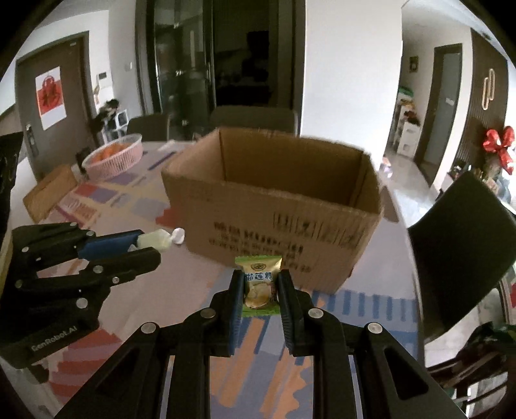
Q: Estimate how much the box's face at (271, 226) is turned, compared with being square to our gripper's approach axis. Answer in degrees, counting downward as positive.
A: 31
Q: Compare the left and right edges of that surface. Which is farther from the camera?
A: the left edge
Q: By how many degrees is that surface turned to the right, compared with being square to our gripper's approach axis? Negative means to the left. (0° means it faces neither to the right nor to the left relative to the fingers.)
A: -24
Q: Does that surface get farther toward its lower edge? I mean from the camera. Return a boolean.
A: true
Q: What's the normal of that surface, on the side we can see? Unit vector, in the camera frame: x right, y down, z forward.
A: (-0.36, 0.63, -0.69)
